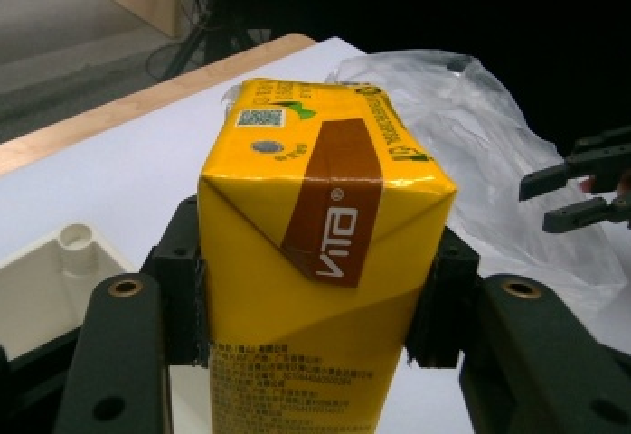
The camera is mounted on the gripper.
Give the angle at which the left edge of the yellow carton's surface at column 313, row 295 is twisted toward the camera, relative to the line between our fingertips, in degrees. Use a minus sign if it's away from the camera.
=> -3
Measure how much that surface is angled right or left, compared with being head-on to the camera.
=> 5° right
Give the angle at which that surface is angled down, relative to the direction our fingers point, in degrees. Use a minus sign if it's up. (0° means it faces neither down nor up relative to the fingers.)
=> 10
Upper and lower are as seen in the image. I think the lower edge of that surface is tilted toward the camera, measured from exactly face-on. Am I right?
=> no
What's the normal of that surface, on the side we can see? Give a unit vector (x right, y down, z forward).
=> (0.08, 0.46, -0.89)
